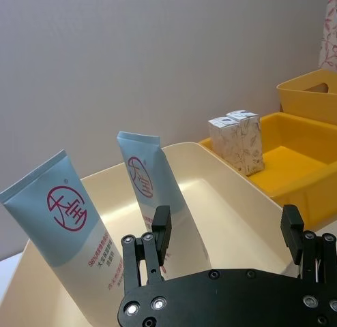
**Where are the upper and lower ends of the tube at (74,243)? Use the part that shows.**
(27,163) and (121,322)

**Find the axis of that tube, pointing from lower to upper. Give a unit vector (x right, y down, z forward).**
(-0.38, -0.90, -0.20)

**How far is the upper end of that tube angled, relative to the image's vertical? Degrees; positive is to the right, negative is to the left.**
-31

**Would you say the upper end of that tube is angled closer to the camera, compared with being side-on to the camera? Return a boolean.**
True

